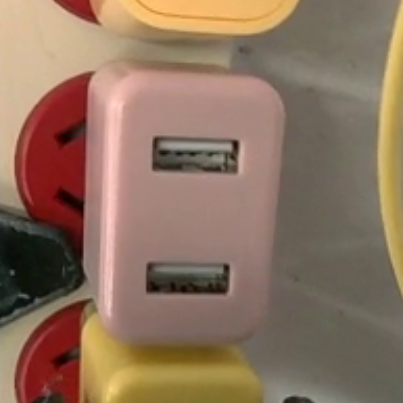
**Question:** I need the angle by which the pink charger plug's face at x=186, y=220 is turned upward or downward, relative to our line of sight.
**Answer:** 7 deg downward.

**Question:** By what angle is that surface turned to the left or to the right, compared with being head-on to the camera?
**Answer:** 8 deg to the right.

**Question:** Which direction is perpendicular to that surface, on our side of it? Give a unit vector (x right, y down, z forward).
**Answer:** [0.15, 0.09, -0.98]

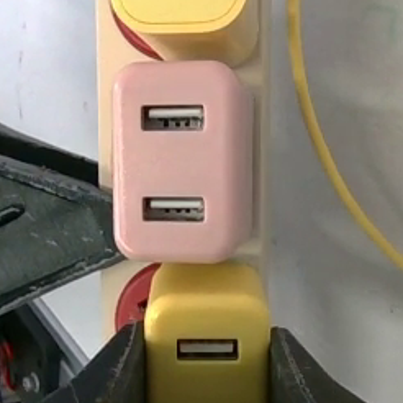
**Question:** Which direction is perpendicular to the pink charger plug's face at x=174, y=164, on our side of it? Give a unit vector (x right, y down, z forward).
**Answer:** [-0.11, 0.03, -0.99]

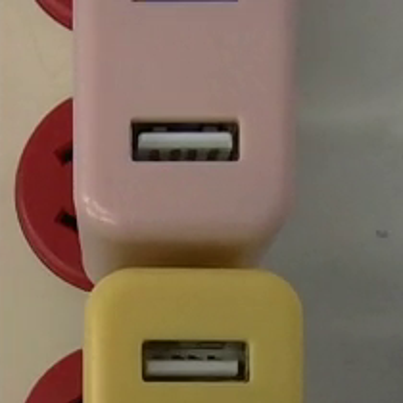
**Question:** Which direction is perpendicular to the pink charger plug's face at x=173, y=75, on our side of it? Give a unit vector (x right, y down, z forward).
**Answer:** [0.08, -0.32, -0.94]

